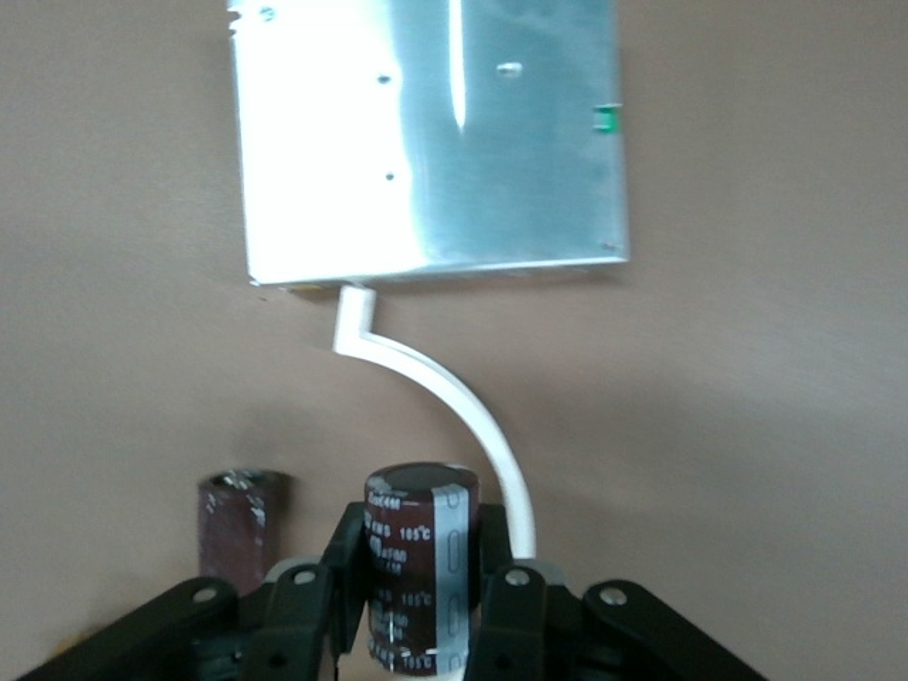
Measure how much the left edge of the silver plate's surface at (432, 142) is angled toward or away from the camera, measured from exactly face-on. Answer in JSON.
{"direction": "away", "degrees": 2}

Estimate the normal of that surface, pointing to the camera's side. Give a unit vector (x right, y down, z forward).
[0.00, 0.04, -1.00]

